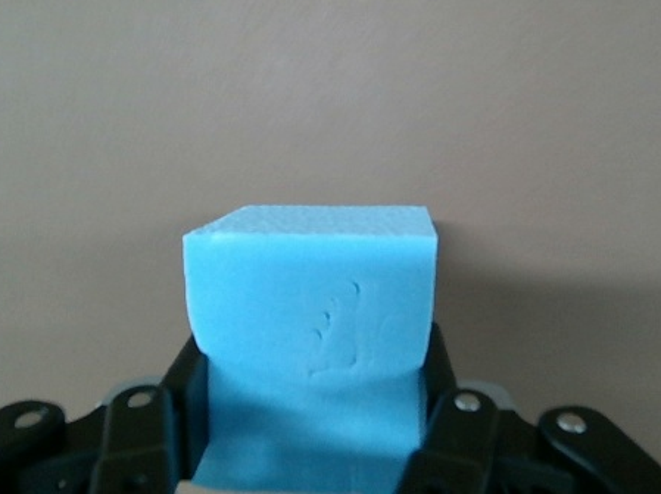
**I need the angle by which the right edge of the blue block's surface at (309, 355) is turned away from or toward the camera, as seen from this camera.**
Toward by 7 degrees

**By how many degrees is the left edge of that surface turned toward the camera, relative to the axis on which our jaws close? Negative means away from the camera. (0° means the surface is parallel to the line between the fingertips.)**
-2

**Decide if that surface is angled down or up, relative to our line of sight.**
Down

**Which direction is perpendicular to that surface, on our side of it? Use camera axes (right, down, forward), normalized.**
x=-0.08, y=0.26, z=-0.96

